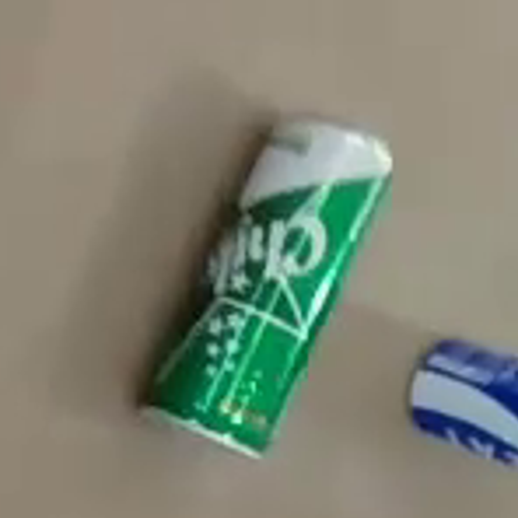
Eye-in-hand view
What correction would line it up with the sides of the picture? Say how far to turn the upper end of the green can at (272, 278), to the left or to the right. Turn it left by 25 degrees.
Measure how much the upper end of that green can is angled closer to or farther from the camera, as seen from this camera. Farther by 8 degrees.
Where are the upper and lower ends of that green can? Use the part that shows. (347, 122) and (200, 436)
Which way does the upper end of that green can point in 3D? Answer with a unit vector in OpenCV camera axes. x=0.41, y=-0.90, z=0.14
